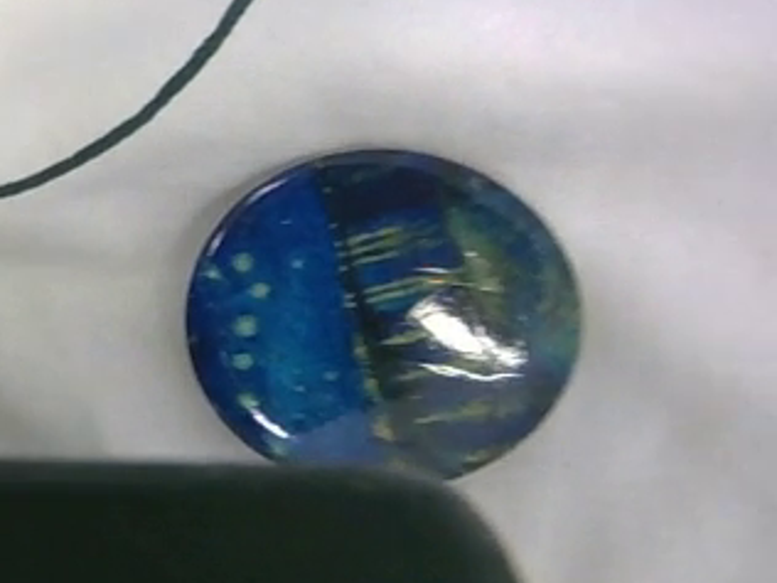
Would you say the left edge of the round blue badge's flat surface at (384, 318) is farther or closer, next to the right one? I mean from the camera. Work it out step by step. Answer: Normal (right, down, forward): x=0.23, y=0.17, z=-0.96
Result: Closer
